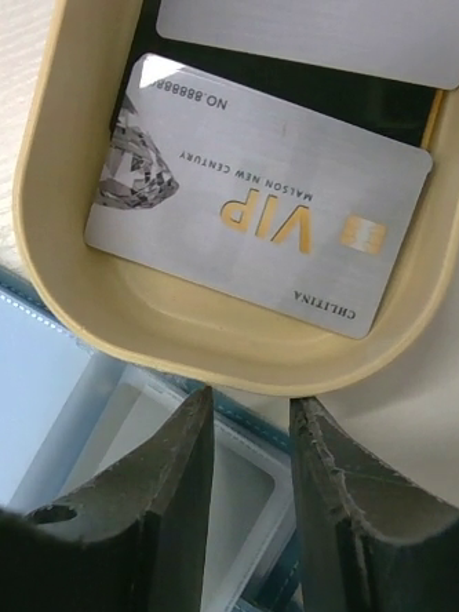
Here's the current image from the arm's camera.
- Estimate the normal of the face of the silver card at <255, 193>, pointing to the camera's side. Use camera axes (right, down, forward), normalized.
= [-0.10, 0.00, -0.99]
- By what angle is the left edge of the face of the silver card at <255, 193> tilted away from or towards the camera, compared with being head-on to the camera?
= away from the camera by 3 degrees
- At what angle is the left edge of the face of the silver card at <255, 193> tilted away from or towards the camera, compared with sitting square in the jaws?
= away from the camera by 3 degrees
